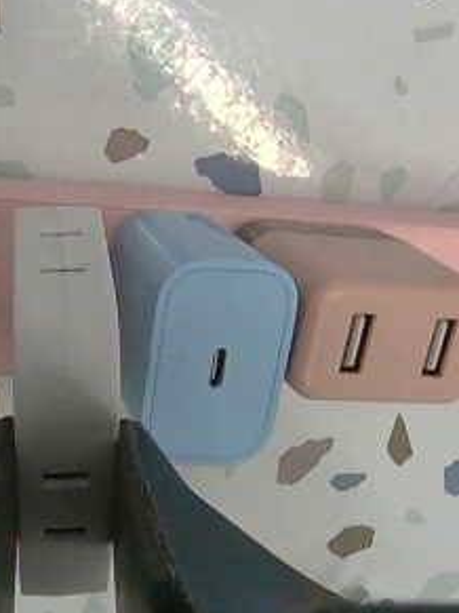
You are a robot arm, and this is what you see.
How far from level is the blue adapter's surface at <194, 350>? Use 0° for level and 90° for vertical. 2 deg
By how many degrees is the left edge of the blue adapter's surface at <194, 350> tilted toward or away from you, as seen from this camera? toward by 17 deg
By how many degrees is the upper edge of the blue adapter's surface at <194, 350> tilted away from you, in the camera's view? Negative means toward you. -23
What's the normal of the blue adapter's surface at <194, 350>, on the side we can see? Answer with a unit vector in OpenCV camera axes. (0.31, 0.33, -0.89)
